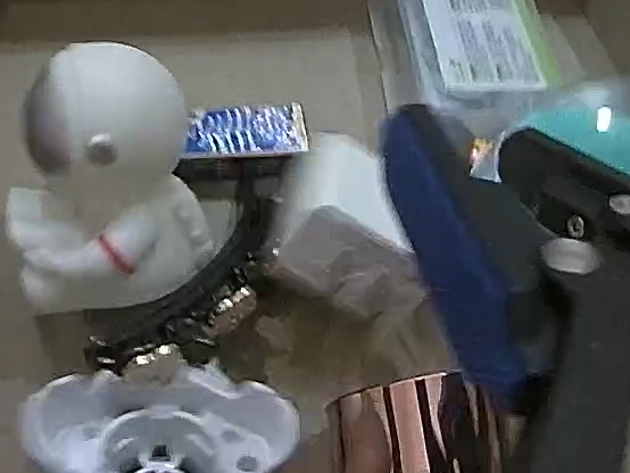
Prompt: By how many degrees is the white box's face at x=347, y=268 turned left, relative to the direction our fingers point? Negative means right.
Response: 4

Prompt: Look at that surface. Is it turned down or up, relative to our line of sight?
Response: down

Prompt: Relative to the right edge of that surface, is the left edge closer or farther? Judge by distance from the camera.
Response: closer

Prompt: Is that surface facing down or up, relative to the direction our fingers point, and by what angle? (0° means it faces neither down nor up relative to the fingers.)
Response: down by 4°

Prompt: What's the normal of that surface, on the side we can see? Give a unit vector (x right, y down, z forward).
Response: x=0.11, y=0.70, z=-0.71

